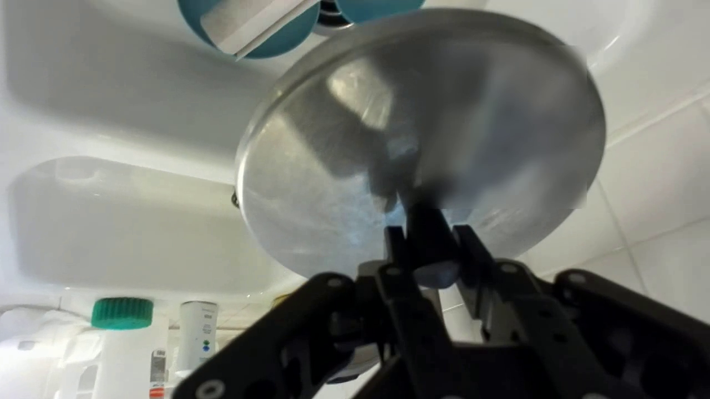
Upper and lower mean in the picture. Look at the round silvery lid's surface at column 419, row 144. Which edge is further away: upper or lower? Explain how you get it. Normal (right, down, forward): [0.05, 0.71, -0.70]
Result: the lower edge
